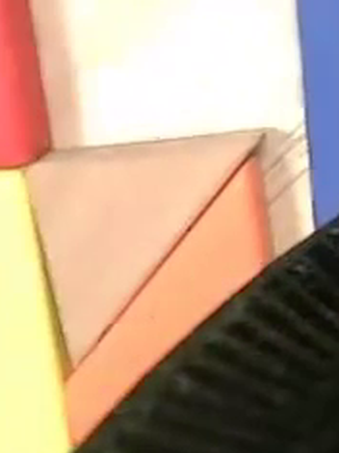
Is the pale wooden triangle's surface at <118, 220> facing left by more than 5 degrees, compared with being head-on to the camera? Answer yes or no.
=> Yes
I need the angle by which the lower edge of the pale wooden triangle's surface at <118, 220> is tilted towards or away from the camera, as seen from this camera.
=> 22 degrees away
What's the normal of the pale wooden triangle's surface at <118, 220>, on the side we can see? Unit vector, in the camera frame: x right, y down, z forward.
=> x=-0.20, y=0.37, z=-0.91
